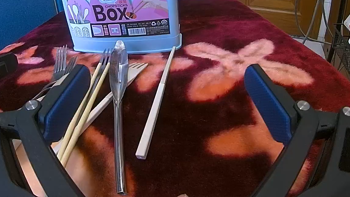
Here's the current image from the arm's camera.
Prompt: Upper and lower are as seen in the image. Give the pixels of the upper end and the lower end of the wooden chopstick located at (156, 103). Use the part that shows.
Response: (173, 46) and (139, 158)

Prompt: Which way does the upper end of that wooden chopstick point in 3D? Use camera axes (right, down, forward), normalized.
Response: (0.12, -0.68, 0.72)

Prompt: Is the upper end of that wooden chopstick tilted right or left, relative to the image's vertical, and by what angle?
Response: right by 17 degrees

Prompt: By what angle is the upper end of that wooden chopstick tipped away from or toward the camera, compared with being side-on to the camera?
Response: away by 50 degrees

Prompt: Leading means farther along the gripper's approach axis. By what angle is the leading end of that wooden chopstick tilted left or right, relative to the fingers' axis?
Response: right by 9 degrees

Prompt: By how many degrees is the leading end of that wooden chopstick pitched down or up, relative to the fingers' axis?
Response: up by 2 degrees

